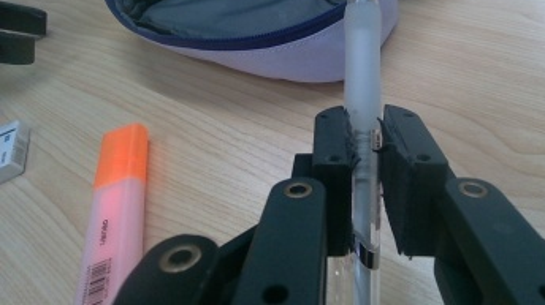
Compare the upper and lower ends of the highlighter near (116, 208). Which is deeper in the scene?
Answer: upper
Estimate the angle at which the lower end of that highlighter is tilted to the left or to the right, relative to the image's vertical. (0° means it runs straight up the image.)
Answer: left by 8°
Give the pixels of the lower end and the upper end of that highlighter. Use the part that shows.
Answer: (103, 304) and (128, 123)
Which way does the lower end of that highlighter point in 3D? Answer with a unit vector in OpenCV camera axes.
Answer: x=0.18, y=0.76, z=-0.62
